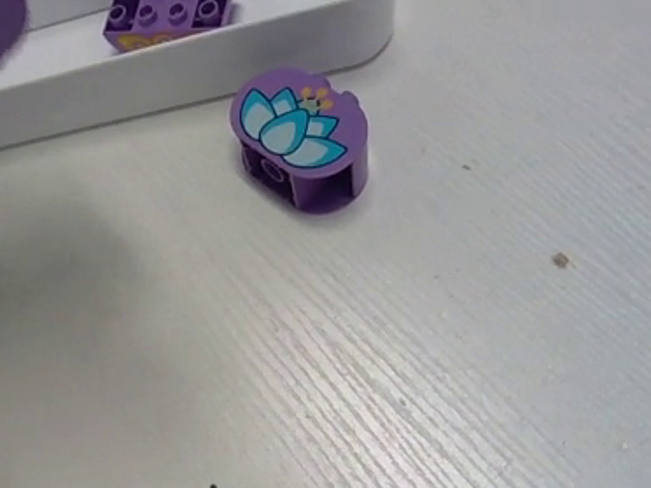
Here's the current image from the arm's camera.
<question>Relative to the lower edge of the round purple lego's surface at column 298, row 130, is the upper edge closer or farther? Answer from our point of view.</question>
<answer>Farther.</answer>
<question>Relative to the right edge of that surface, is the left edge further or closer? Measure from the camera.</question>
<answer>Further.</answer>
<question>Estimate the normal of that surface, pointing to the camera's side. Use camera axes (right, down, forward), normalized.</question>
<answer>x=-0.08, y=-0.44, z=-0.90</answer>
